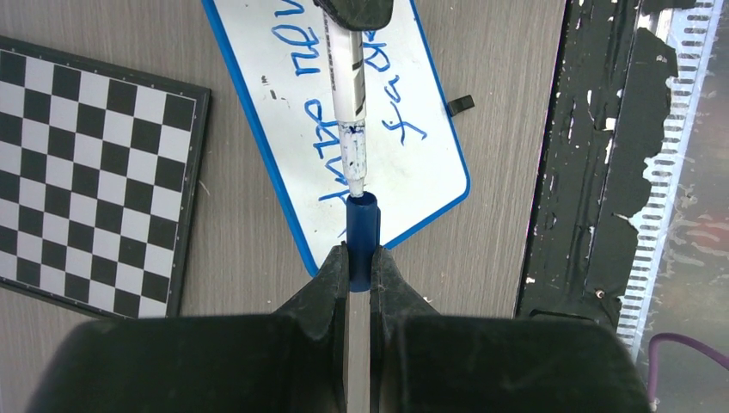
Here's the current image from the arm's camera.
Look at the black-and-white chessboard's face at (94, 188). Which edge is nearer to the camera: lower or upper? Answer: Upper
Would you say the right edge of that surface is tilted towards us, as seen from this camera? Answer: Yes
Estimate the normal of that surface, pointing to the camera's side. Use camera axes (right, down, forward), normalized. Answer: [-0.15, 0.17, -0.97]
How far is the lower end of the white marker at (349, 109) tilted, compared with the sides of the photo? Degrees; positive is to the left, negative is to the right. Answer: -5
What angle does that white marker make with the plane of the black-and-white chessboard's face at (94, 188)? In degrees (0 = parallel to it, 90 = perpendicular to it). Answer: 27 deg
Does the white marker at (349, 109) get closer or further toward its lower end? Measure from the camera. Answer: Further
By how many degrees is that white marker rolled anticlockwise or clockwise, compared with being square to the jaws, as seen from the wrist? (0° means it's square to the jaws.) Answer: 4 deg anticlockwise
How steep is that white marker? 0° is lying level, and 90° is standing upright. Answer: 27 deg
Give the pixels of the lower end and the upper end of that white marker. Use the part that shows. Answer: (357, 196) and (341, 10)
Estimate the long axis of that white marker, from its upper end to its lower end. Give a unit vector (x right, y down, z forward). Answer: [0.06, 0.80, 0.59]
